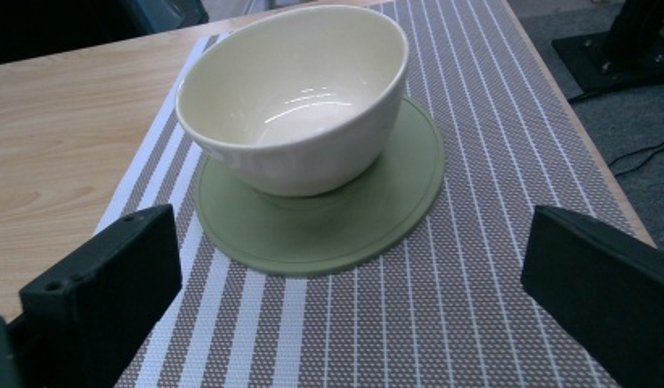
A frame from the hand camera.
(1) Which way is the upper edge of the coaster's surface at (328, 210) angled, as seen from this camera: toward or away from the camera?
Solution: Away from the camera.
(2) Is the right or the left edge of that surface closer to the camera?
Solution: The right edge.
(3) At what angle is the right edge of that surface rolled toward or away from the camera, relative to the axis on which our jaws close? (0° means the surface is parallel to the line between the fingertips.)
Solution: 12 degrees toward the camera.
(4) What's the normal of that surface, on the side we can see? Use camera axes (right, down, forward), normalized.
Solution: (-0.18, -0.61, -0.77)
